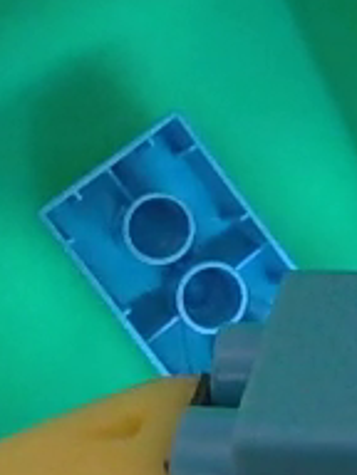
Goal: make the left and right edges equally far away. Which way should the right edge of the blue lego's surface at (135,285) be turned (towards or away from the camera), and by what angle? Turn it 3° away from the camera.
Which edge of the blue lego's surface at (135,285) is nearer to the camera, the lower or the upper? Upper.
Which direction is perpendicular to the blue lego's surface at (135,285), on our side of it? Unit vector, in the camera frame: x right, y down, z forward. [0.00, 0.09, -1.00]
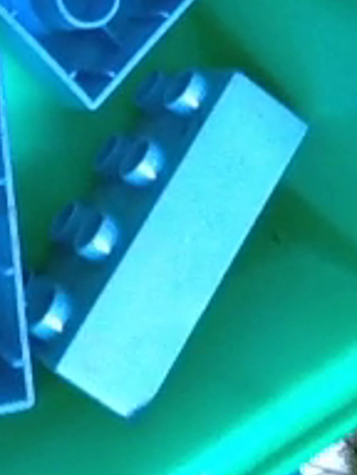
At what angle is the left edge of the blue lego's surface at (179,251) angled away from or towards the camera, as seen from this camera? 26° towards.
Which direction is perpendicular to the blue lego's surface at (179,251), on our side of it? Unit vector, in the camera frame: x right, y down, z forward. [0.43, 0.16, -0.89]
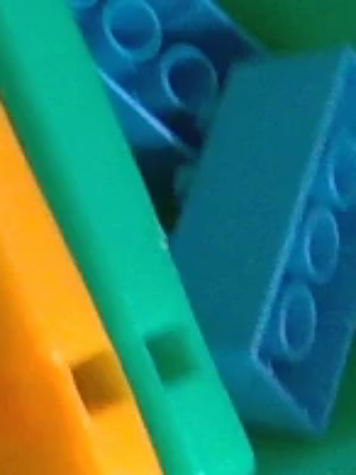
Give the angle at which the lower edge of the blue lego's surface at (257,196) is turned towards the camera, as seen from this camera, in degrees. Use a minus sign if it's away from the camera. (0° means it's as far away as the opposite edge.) 33
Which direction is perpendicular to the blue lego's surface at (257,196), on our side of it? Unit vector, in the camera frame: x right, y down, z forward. [-0.34, -0.49, -0.80]
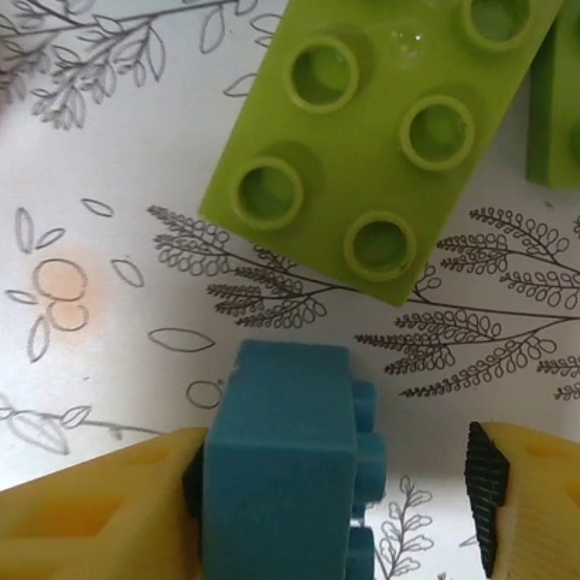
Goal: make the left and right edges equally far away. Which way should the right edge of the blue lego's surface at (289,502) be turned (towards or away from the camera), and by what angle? Turn it 6° away from the camera.
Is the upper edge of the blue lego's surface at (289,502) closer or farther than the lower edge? Closer.
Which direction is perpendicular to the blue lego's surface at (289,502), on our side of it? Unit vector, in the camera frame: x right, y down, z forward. [-0.09, 0.31, -0.95]
